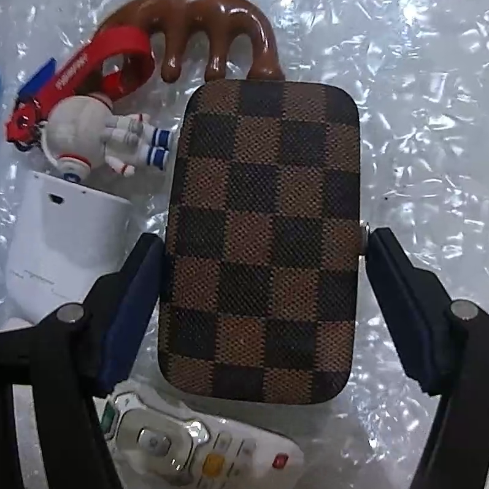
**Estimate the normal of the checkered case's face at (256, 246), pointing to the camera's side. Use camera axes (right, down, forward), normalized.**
(-0.02, -0.11, -0.99)

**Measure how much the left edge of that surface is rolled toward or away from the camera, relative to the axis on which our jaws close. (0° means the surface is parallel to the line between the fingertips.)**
Toward by 2°

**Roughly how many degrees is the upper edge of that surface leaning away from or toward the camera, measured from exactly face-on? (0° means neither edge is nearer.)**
Away by 6°

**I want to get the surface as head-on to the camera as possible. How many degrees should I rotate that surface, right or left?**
0°

